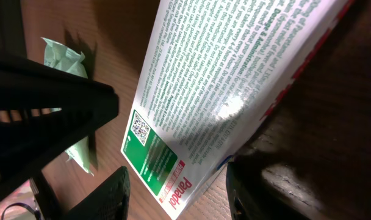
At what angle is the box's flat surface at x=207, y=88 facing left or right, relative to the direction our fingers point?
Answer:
42 deg left
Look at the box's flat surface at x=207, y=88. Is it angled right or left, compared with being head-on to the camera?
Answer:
Left
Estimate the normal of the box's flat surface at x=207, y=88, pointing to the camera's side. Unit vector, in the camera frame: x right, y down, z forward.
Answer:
[-0.62, 0.16, -0.76]
